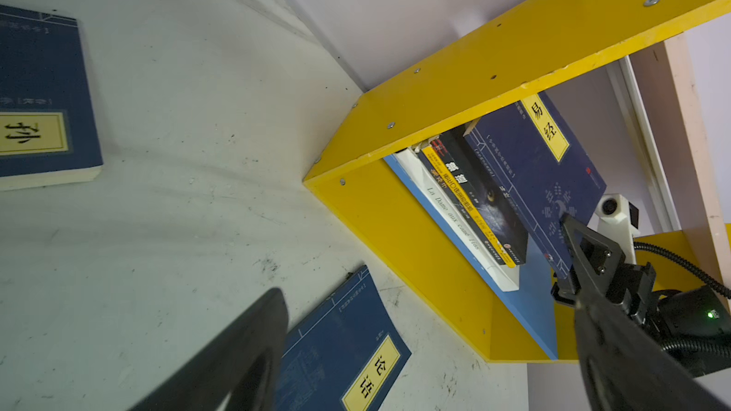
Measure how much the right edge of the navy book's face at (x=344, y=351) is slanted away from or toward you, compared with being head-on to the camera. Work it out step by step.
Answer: Normal (right, down, forward): x=0.64, y=-0.31, z=-0.70
Result: Away from me by 37 degrees.
